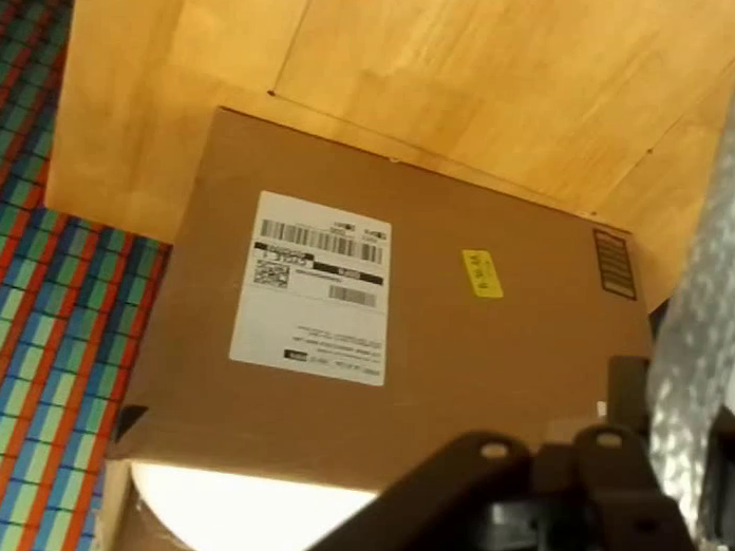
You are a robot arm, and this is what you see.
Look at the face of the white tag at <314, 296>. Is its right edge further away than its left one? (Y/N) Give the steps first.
Normal (right, down, forward): [0.29, -0.61, -0.73]
Result: Y
